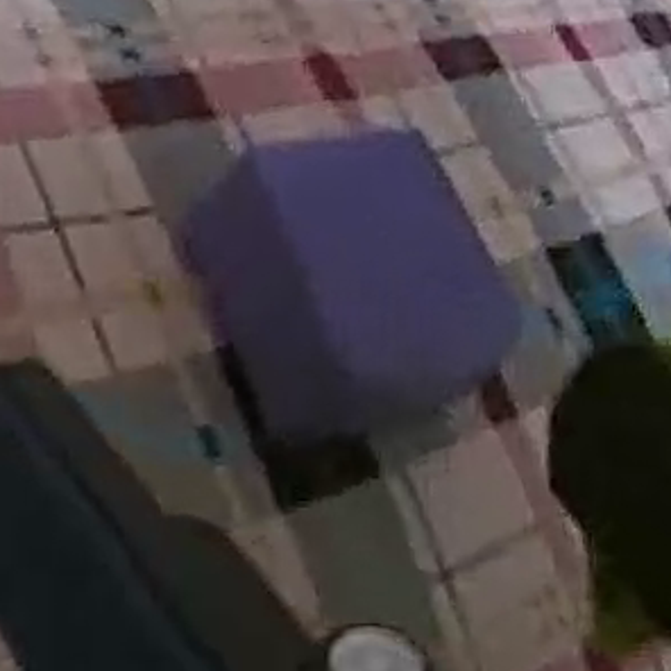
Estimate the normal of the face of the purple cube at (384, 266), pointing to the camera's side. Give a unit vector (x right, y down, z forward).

x=0.57, y=-0.48, z=-0.66

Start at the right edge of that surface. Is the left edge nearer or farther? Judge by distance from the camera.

nearer

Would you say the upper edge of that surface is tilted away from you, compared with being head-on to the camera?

yep

